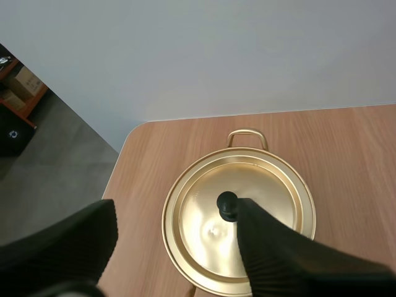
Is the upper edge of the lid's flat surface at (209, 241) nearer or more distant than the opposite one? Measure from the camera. more distant
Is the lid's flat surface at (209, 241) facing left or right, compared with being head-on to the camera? left
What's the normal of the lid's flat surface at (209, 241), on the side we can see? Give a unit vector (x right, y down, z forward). x=-0.27, y=-0.58, z=-0.77
